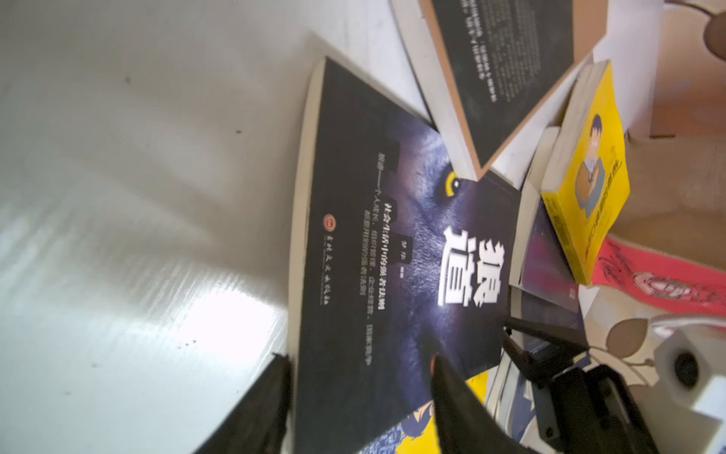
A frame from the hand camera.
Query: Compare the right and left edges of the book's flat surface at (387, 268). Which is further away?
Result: right
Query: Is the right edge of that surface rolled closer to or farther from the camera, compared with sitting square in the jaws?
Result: farther
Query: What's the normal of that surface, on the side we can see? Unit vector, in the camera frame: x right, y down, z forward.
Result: (0.67, 0.05, -0.74)
